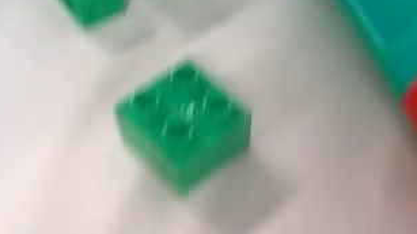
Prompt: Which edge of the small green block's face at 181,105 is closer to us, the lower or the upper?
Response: the lower edge

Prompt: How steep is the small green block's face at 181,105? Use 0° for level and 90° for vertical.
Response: 6 degrees

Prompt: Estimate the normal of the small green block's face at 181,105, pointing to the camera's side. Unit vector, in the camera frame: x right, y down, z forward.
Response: (0.03, -0.58, -0.81)

